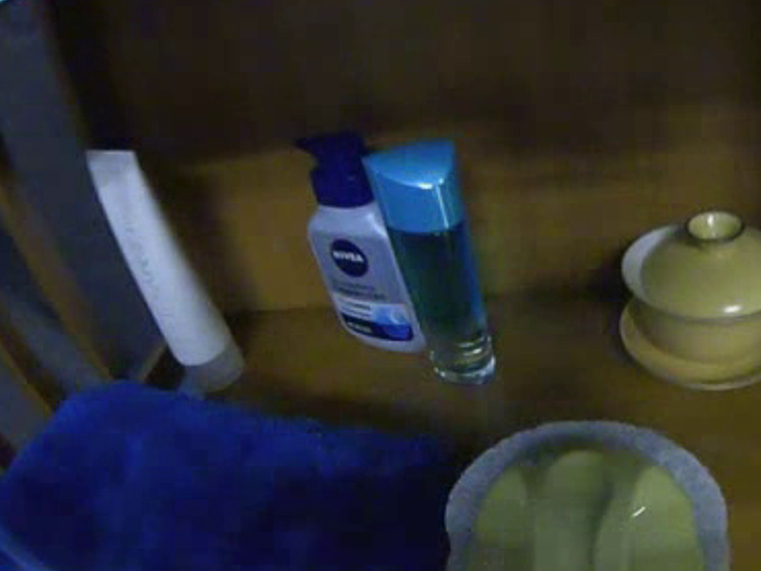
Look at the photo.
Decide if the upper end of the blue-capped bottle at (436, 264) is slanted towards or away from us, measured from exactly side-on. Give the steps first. Ends: upper (407, 143); lower (468, 384)
Axis, lower to upper (right, down, forward): x=-0.24, y=-0.77, z=-0.59
Result: Towards
